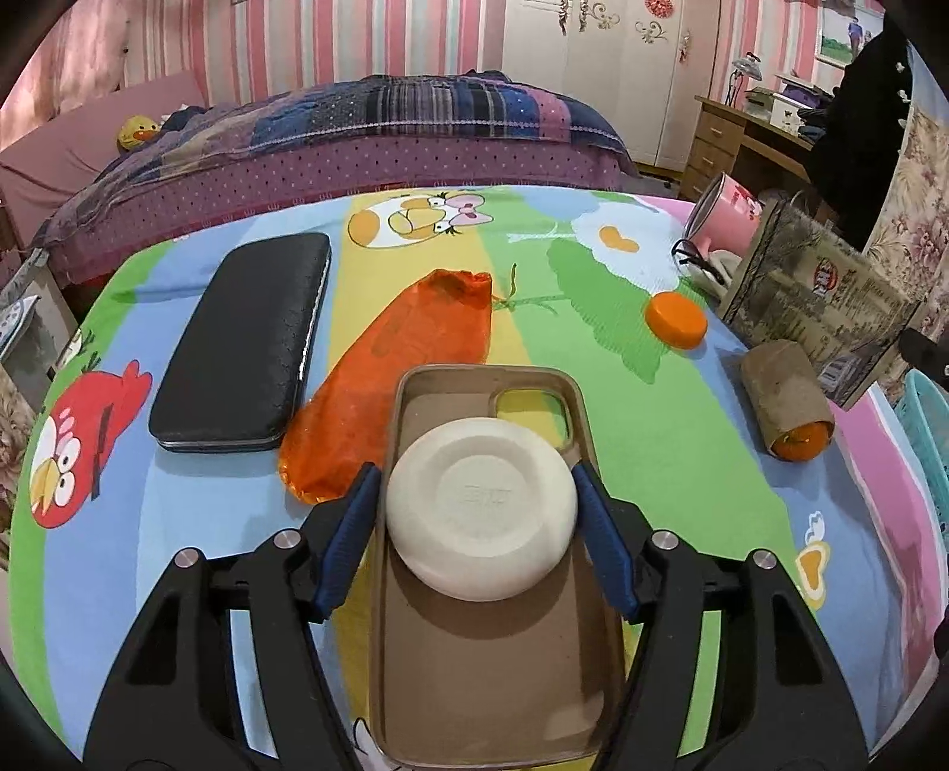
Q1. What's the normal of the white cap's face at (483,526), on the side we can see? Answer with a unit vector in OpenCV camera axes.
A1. x=0.01, y=-0.62, z=-0.78

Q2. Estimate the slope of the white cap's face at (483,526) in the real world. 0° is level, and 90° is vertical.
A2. 2°

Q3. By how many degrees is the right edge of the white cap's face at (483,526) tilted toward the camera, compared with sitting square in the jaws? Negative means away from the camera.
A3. 0

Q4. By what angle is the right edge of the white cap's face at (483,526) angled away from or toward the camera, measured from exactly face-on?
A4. 2° away

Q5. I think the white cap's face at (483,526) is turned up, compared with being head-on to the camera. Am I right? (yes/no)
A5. yes

